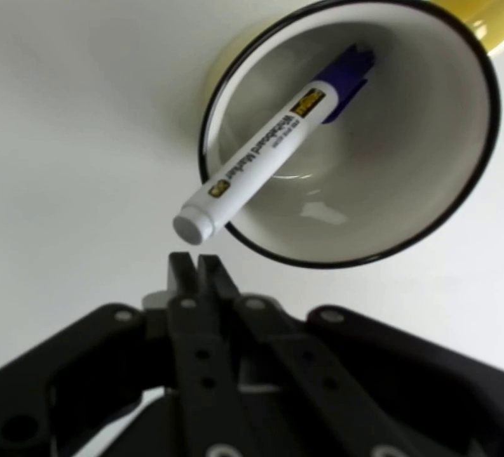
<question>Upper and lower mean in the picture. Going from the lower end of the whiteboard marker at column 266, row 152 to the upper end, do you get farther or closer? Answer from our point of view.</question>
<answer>farther</answer>
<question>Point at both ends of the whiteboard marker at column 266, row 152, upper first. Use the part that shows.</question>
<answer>column 368, row 50 and column 181, row 238</answer>
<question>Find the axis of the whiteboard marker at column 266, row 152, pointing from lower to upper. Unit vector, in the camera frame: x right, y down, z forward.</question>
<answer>(0.53, -0.62, 0.58)</answer>
